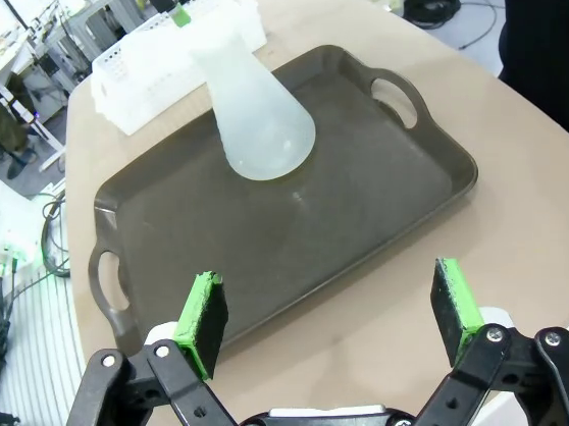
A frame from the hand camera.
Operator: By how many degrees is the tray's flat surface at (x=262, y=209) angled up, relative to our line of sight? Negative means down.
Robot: 31
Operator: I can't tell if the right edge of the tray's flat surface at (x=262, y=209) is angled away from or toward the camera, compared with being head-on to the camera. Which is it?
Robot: Toward
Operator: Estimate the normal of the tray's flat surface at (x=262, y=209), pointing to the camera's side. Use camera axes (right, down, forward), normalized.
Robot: [-0.34, -0.46, -0.82]
